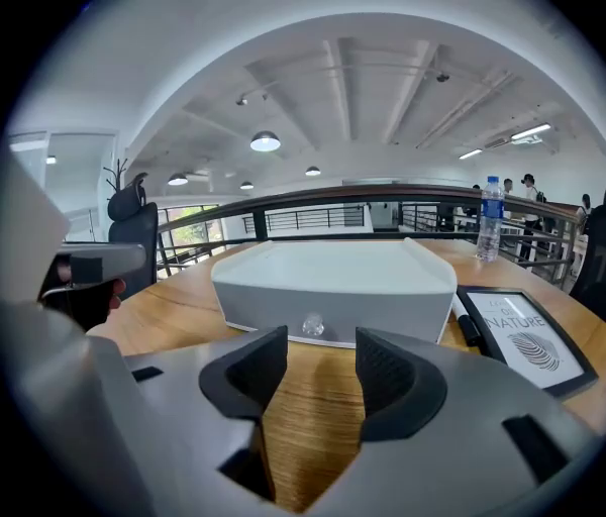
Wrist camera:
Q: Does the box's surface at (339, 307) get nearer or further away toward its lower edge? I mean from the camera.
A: Further away.
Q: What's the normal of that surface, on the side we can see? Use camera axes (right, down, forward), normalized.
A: (-0.31, 0.31, -0.90)
